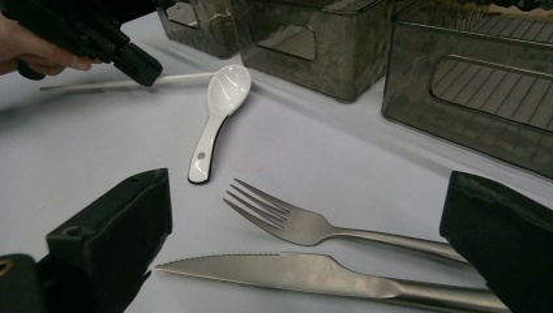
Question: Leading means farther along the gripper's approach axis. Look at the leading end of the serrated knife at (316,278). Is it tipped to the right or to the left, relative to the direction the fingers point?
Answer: Left.

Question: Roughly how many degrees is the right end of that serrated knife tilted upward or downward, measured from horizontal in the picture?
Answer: Down by 8 degrees.

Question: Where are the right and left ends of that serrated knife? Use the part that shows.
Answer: (508,305) and (159,256)

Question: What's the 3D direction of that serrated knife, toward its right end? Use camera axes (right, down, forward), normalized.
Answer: [0.97, 0.03, -0.26]

